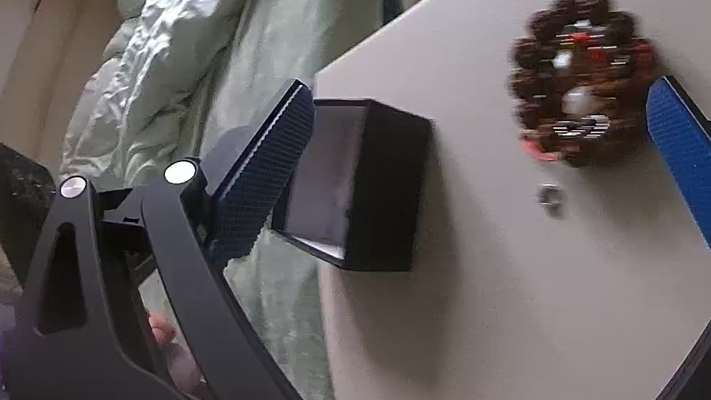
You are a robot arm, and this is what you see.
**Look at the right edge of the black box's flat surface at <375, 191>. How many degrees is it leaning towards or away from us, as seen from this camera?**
39 degrees away from us

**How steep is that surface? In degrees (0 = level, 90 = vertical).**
88 degrees

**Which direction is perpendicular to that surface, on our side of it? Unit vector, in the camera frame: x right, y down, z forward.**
[0.59, 0.14, -0.79]

